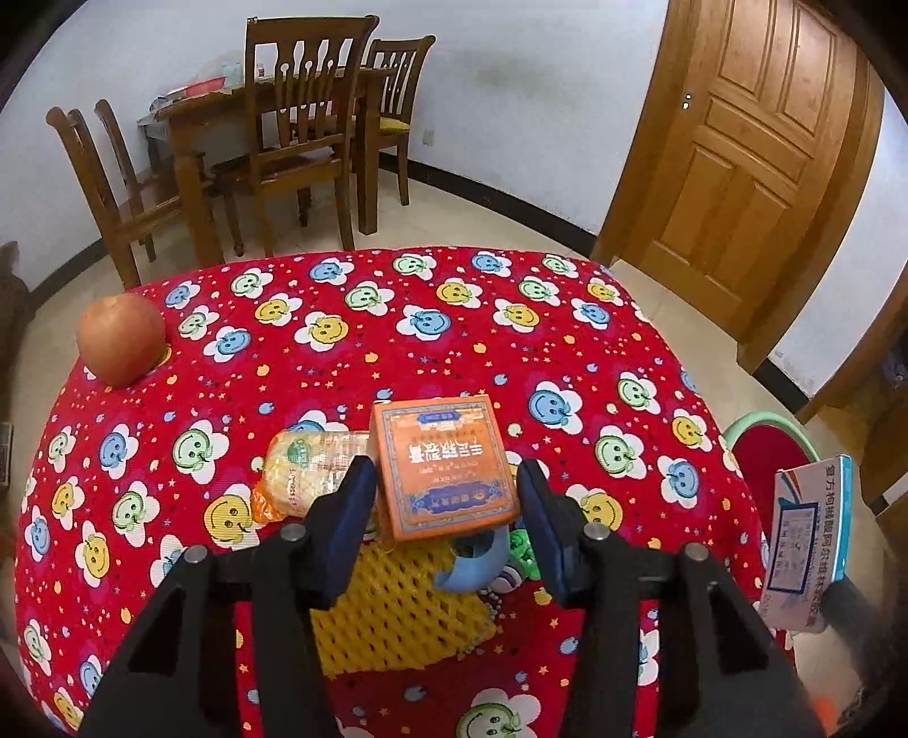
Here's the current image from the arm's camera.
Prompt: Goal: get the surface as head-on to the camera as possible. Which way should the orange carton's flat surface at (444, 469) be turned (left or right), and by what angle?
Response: turn it 13° left

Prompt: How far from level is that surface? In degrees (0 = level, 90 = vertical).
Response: 13°

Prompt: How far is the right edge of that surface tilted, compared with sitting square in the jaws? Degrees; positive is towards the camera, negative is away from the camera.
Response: -13

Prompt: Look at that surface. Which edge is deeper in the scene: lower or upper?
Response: upper

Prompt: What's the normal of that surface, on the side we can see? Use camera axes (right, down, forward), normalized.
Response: [0.24, -0.50, -0.83]

